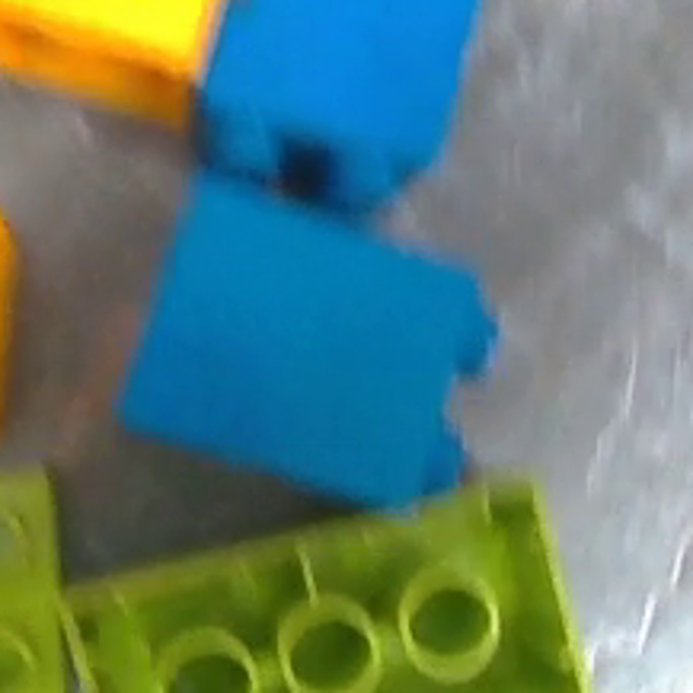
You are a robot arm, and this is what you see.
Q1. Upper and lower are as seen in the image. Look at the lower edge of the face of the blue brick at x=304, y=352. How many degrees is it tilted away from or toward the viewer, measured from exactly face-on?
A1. Toward the viewer by 3 degrees

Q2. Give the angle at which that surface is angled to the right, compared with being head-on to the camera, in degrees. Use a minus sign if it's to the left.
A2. 8

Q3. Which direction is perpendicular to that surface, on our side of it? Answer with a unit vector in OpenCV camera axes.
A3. x=0.17, y=-0.05, z=-0.98

